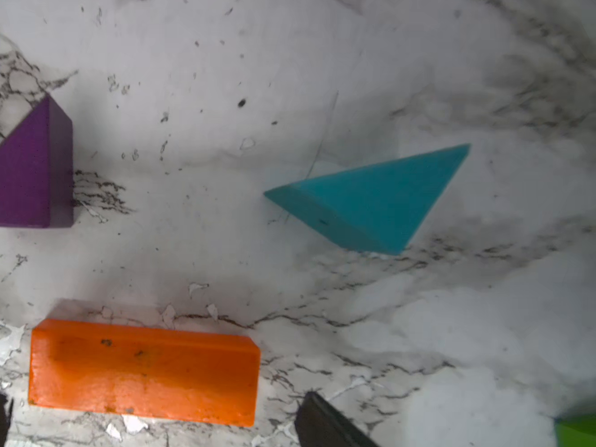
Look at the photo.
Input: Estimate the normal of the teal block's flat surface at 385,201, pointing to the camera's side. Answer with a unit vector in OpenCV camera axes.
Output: (0.42, -0.01, -0.91)
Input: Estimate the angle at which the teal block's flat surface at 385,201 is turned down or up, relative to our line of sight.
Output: up by 4 deg
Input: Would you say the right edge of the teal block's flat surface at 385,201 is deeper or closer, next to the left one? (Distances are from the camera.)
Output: deeper
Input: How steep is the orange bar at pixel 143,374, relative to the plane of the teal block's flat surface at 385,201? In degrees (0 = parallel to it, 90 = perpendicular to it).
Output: 2 deg
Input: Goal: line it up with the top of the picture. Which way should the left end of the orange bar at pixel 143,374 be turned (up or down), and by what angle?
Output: turn it down by 6 deg
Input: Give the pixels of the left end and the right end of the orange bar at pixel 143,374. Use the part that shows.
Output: 25,362 and 261,386
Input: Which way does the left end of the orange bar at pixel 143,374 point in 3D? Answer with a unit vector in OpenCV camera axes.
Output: (-0.92, -0.09, -0.39)
